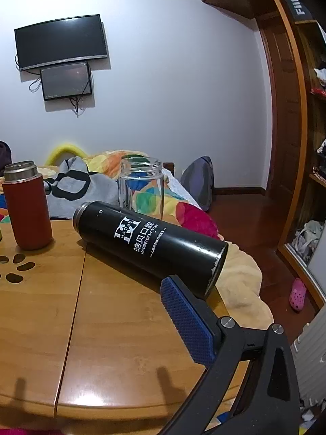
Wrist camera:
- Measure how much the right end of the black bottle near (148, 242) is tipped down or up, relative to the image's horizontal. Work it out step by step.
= Ends: right (221, 271); left (74, 214)
Result: 21° down
